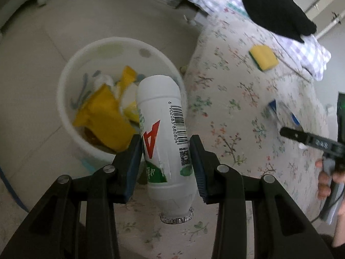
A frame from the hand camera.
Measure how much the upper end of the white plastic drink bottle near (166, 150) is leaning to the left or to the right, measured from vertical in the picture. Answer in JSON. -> {"direction": "left", "degrees": 10}
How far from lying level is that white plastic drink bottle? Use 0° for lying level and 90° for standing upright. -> 3 deg
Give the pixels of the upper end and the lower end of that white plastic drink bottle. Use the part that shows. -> (154, 75) and (179, 223)
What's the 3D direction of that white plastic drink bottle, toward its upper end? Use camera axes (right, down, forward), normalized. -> x=-0.17, y=-0.98, z=0.11
